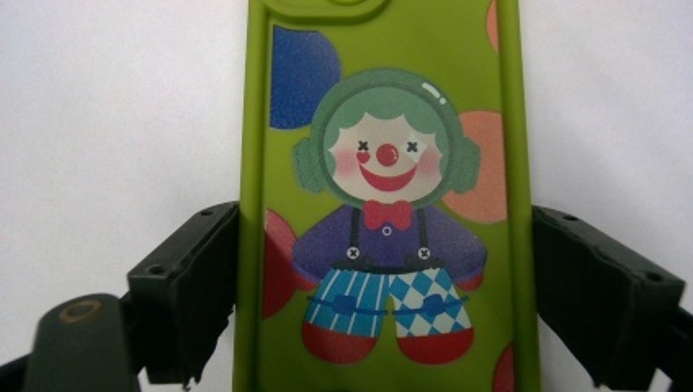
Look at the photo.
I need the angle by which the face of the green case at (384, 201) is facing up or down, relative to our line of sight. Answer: up by 7°
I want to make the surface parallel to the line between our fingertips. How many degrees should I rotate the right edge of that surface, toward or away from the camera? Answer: turn it away from the camera by 1°
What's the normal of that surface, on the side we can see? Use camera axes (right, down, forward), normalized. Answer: x=-0.01, y=-0.13, z=-0.99
